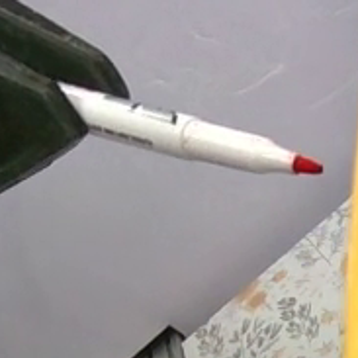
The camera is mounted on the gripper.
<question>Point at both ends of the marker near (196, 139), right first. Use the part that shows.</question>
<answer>(321, 172) and (57, 104)</answer>
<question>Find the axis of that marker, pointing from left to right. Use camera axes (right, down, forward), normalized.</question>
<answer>[0.76, 0.17, -0.63]</answer>
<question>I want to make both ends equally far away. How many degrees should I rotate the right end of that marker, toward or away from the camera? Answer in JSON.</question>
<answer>{"turn": "away", "degrees": 39}</answer>
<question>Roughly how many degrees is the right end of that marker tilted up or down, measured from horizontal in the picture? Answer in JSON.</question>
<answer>{"direction": "down", "degrees": 14}</answer>
